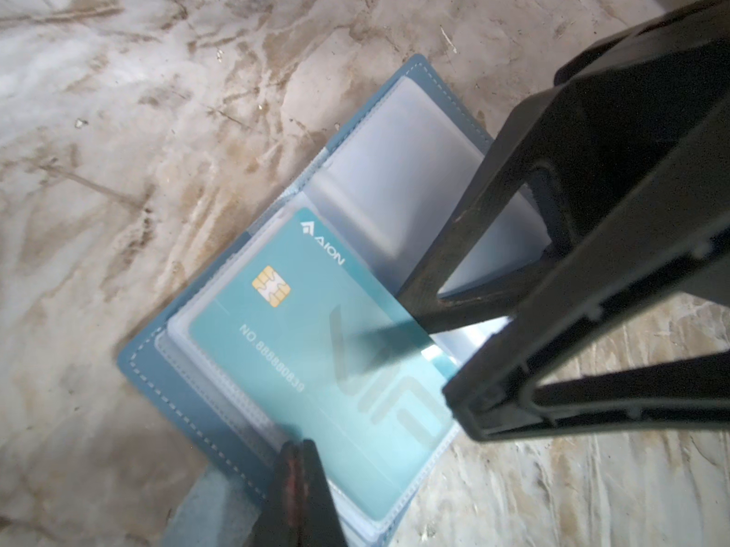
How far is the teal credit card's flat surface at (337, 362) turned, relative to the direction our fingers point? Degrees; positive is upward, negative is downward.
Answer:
34
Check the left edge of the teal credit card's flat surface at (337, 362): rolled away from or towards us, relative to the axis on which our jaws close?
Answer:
Towards us
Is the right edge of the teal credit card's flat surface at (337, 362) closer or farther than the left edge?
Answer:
Farther
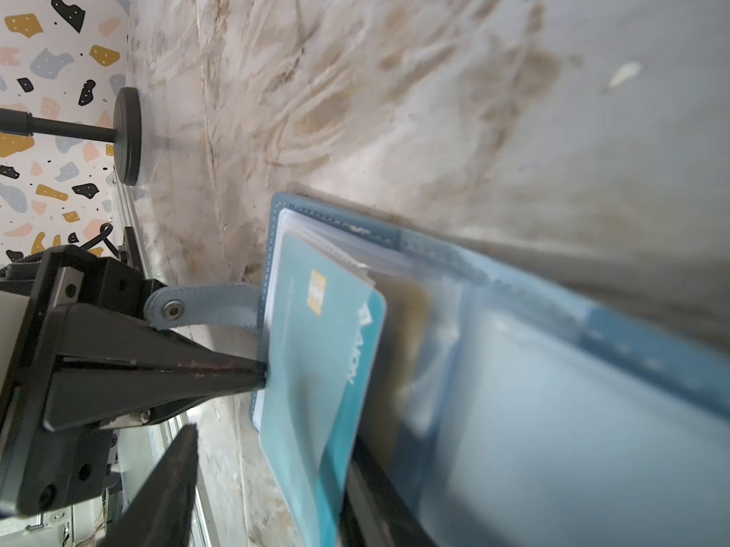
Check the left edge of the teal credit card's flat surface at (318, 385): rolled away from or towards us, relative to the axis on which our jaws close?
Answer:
Away from us
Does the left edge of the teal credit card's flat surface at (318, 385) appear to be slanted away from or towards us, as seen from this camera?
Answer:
Away from us
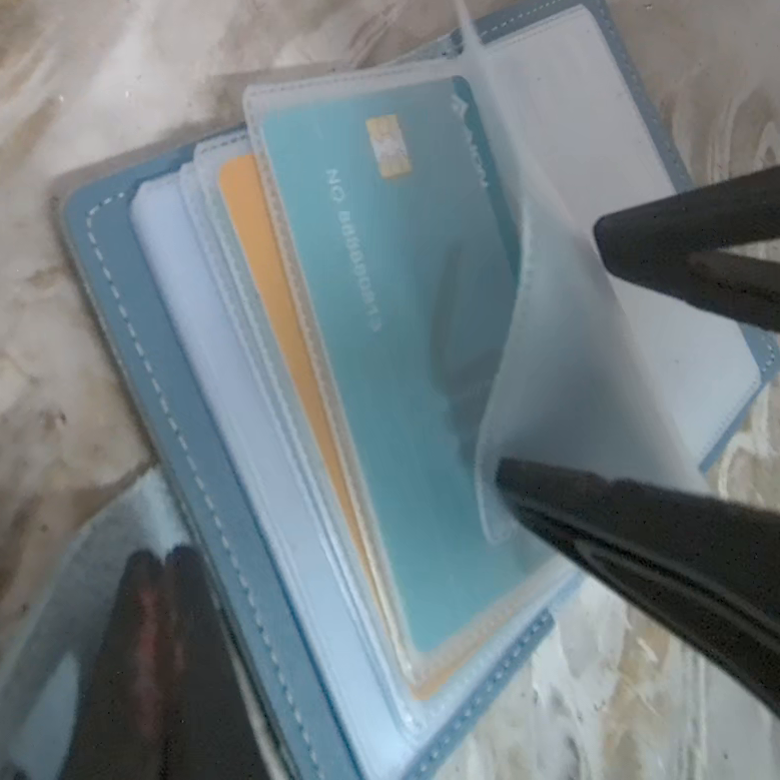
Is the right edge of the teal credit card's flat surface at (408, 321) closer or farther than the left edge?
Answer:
Farther
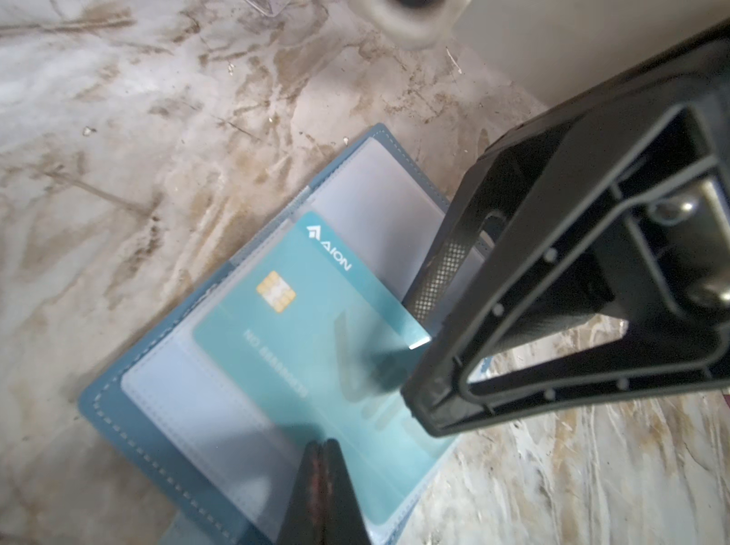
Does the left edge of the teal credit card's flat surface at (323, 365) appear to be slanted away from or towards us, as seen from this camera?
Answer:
Towards us
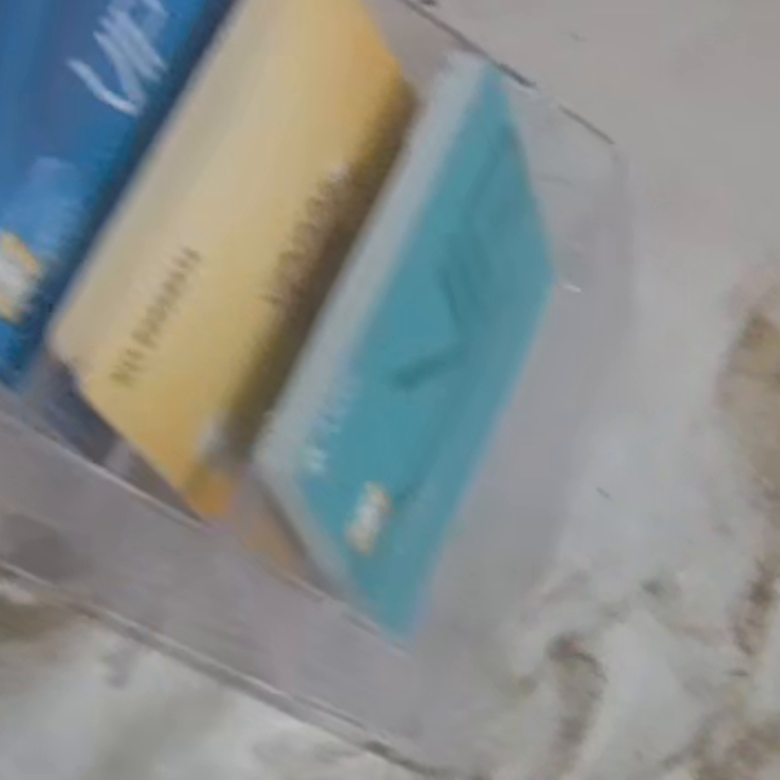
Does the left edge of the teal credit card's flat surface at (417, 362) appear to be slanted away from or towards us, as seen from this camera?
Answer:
Towards us
